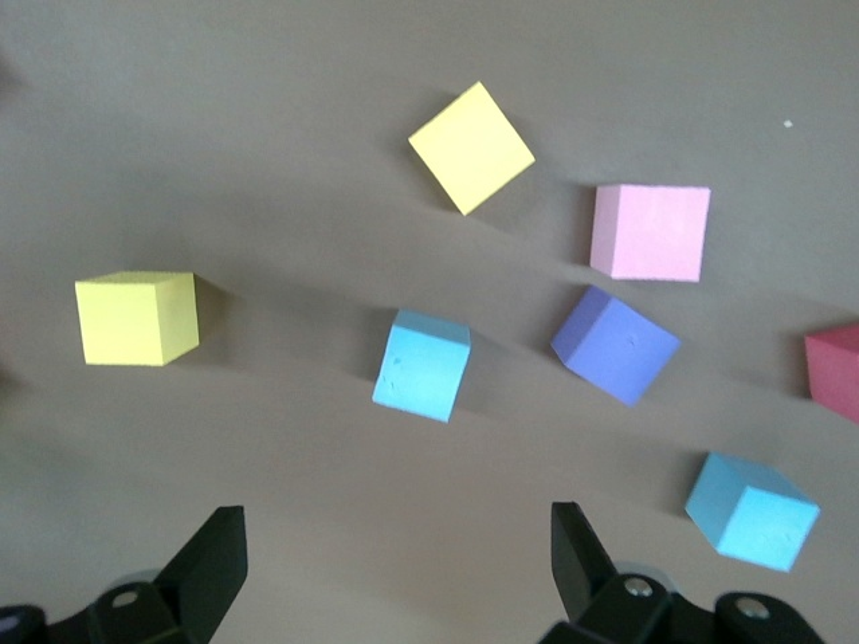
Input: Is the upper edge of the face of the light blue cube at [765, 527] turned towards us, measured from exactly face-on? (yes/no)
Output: Yes.
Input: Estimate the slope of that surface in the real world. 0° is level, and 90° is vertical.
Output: 1°.
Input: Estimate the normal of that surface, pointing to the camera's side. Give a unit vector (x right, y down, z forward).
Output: x=-0.06, y=0.21, z=-0.98
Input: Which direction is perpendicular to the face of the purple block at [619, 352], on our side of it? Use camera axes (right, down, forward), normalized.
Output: x=-0.06, y=0.21, z=-0.98
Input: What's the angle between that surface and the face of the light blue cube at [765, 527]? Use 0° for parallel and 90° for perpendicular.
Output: 0°.
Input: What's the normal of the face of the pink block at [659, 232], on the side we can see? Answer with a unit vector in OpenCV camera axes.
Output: x=-0.05, y=0.23, z=-0.97
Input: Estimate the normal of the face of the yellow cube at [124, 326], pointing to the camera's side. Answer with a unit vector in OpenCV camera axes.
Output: x=-0.02, y=0.24, z=-0.97
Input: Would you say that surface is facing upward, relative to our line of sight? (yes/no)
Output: No.
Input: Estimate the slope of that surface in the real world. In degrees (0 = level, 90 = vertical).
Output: 2°.
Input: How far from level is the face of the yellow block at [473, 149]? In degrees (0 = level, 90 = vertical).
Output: 2°.
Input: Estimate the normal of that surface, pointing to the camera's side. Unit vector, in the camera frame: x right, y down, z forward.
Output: x=-0.04, y=0.25, z=-0.97
